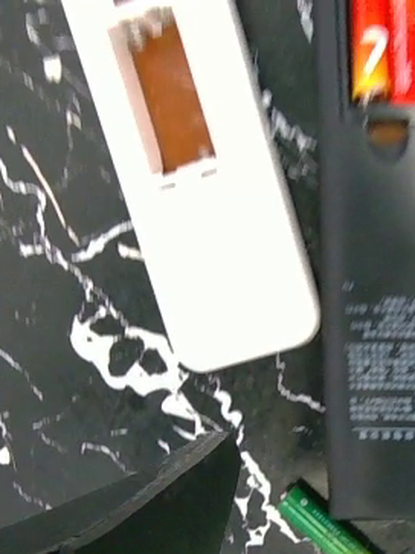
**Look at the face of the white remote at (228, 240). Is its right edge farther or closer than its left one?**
closer

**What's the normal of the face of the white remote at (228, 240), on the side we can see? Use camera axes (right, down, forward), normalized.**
x=-0.32, y=0.03, z=-0.95

